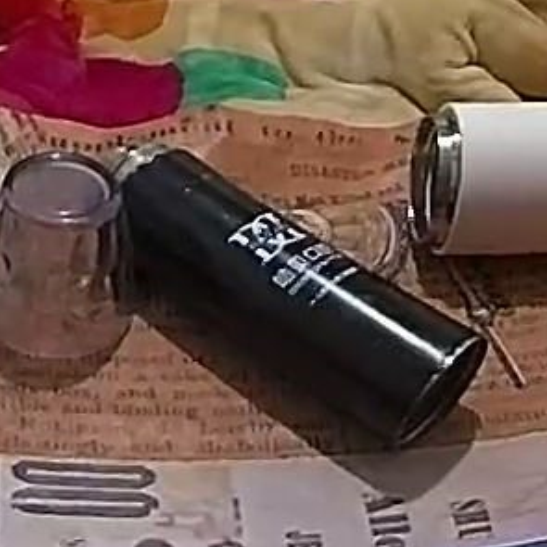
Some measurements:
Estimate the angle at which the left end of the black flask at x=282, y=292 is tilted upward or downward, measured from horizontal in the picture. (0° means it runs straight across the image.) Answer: 36° upward
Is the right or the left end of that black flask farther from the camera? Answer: The left end
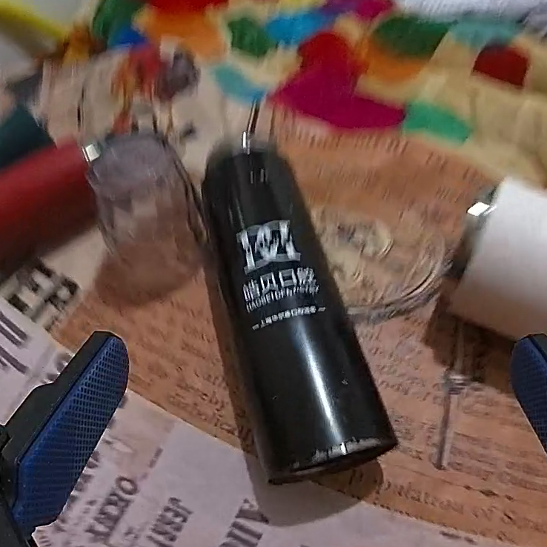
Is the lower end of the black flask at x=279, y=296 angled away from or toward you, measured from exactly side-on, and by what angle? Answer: 36° toward me
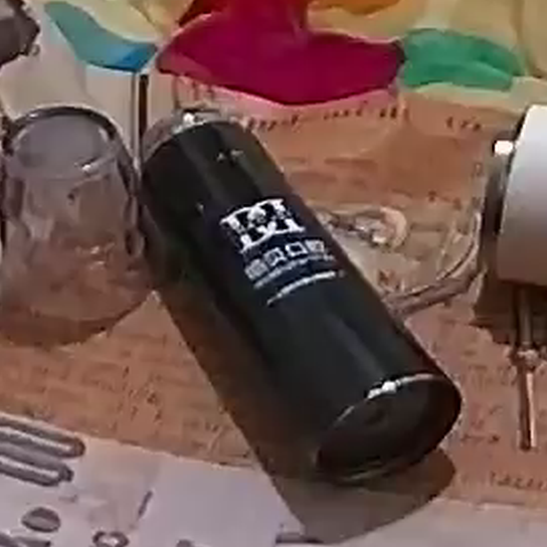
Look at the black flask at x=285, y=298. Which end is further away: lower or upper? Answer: The upper end
